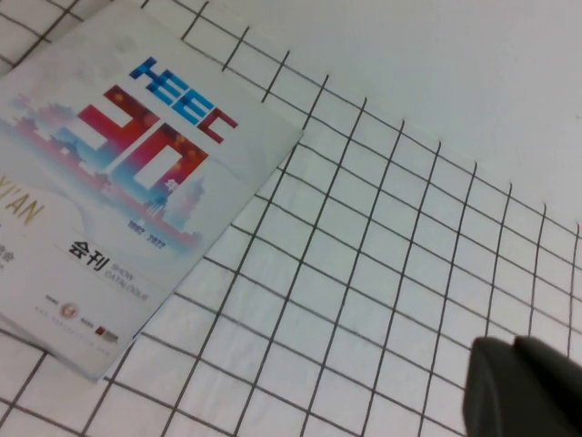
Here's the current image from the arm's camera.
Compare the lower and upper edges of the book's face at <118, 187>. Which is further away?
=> the upper edge
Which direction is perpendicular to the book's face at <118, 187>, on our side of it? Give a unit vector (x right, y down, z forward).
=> [0.38, -0.45, -0.81]
